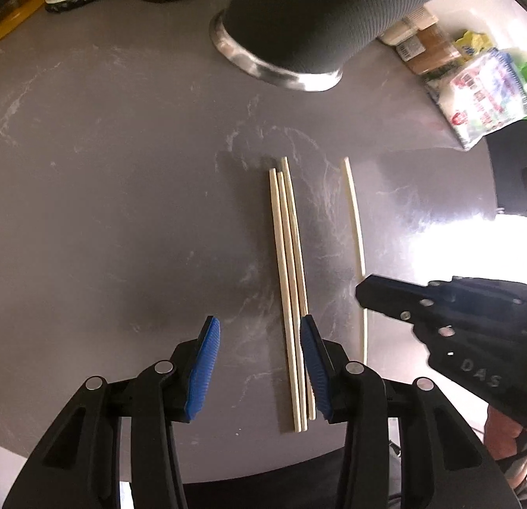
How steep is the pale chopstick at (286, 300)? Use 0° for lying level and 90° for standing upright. 0°
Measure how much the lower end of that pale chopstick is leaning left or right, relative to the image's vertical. right by 6°
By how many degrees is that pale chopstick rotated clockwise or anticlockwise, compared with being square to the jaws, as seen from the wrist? anticlockwise by 7°
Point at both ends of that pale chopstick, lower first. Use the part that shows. (297, 432) and (270, 168)
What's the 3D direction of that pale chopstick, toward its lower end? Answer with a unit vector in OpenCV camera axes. x=0.12, y=0.99, z=0.06
